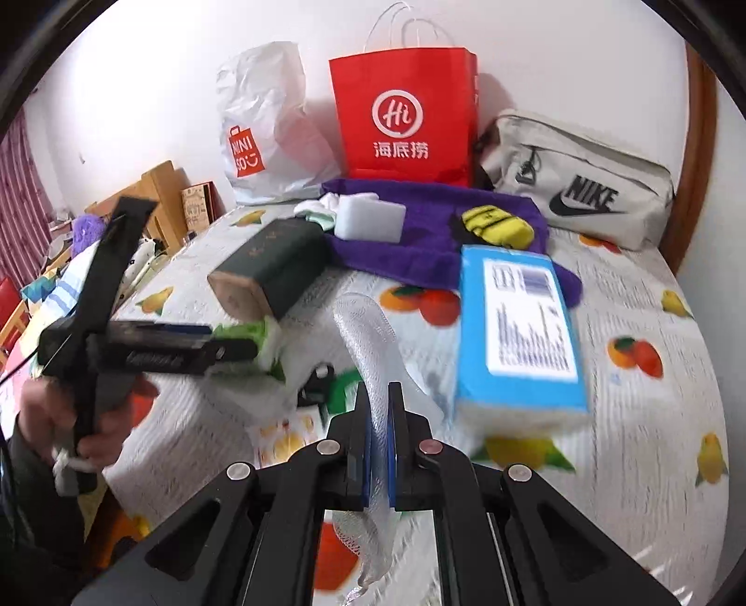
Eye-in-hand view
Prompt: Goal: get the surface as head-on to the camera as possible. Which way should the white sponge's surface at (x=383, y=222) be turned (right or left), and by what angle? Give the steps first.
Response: Normal (right, down, forward): x=0.52, y=0.37, z=-0.77
Result: Turn it left by 34 degrees.

